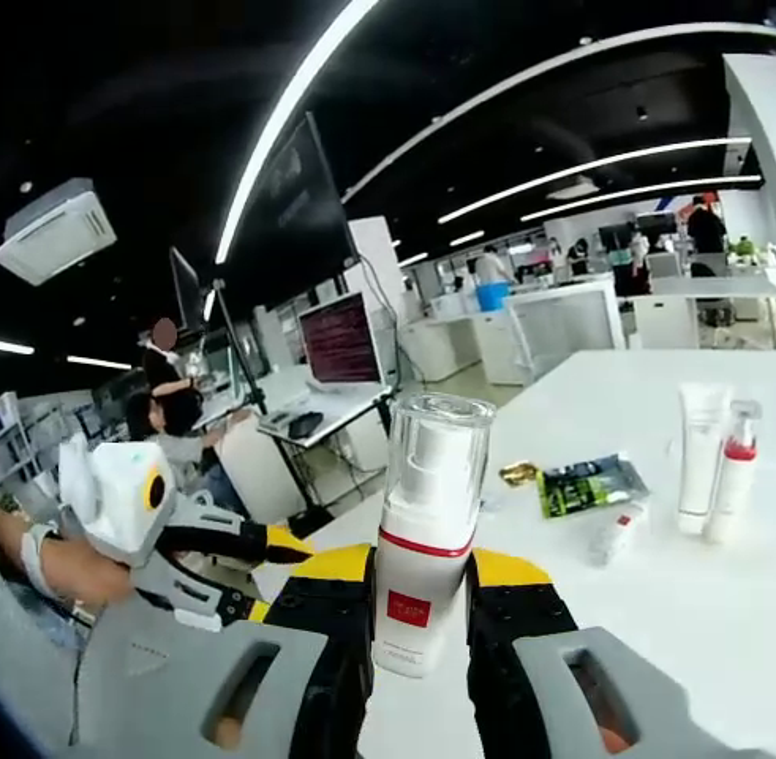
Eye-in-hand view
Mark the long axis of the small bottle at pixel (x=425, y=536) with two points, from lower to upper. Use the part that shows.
(x=399, y=674) and (x=447, y=395)

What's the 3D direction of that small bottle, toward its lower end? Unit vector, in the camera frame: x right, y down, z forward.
x=-0.11, y=0.98, z=0.14

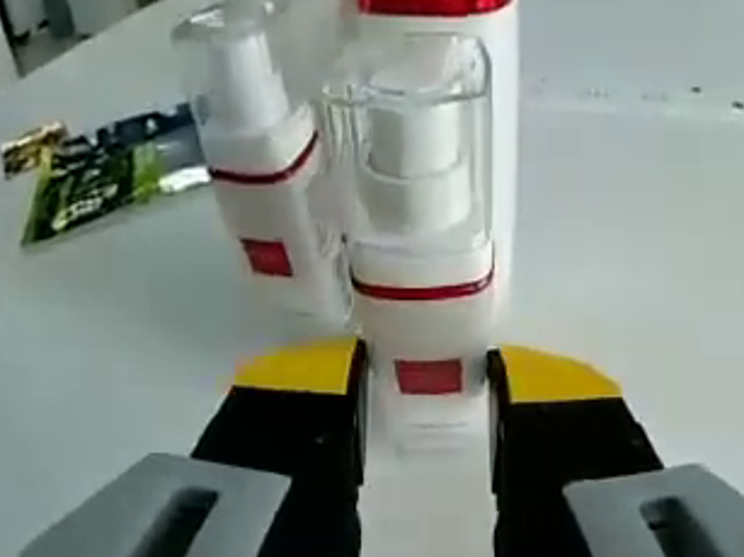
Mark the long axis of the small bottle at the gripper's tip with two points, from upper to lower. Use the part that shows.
(x=414, y=34) and (x=429, y=441)

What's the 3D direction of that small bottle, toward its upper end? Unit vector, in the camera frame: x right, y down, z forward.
x=-0.08, y=-0.79, z=-0.61

